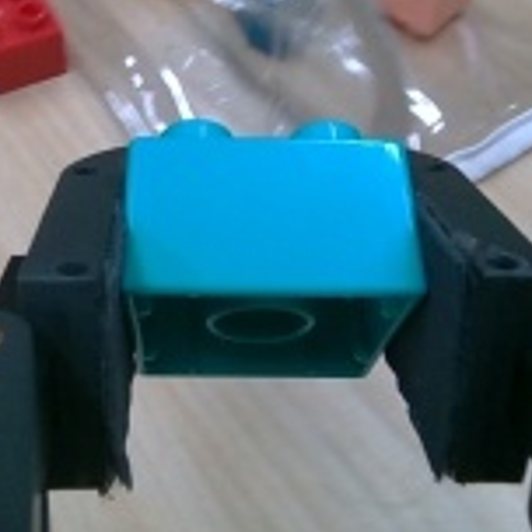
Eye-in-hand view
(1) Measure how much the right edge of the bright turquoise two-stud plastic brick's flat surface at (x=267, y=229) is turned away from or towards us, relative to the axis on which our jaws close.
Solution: 2° towards
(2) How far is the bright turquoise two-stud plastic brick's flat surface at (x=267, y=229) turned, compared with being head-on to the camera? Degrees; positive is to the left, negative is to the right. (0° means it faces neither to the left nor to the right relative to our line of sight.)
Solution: -4
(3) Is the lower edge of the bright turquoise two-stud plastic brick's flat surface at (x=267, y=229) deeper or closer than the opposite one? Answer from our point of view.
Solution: closer
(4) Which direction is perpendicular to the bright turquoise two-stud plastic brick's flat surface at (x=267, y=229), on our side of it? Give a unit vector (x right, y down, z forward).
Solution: [0.06, -0.40, -0.92]
